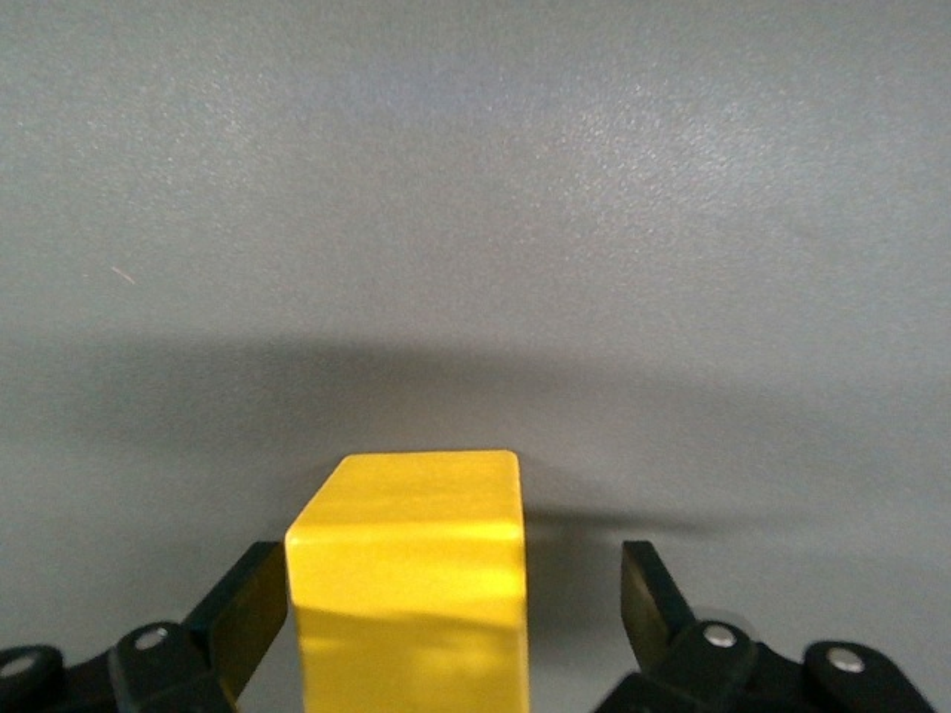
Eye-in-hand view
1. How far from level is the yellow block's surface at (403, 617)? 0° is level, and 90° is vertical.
1 deg
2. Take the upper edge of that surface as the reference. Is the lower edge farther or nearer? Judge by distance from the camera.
Farther
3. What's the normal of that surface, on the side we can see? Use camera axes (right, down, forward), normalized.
x=0.00, y=0.13, z=-0.99
